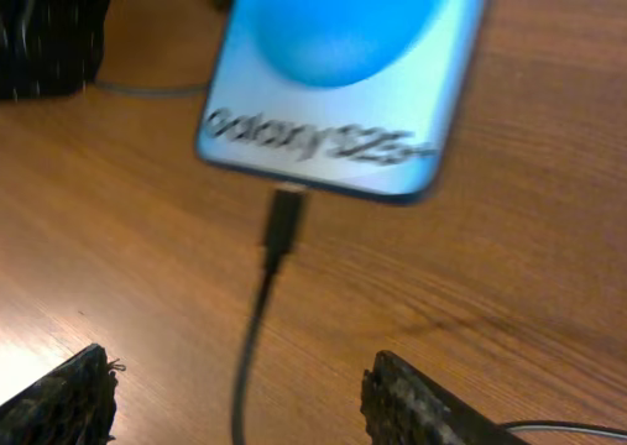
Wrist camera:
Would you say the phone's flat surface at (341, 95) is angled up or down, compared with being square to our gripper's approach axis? up
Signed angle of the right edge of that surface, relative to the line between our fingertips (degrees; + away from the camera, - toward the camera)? -28
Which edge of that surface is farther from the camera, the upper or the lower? the upper edge
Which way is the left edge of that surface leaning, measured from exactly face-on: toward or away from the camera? away from the camera
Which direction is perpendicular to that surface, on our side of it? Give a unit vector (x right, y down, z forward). [-0.32, -0.12, -0.94]
